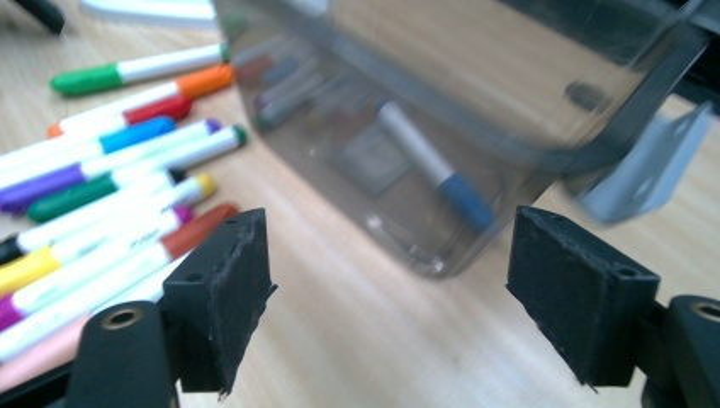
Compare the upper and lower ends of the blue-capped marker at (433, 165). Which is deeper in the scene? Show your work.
Ends: upper (379, 106); lower (489, 226)
Axis, lower to upper (right, down, forward): [-0.69, -0.71, -0.14]
Result: lower
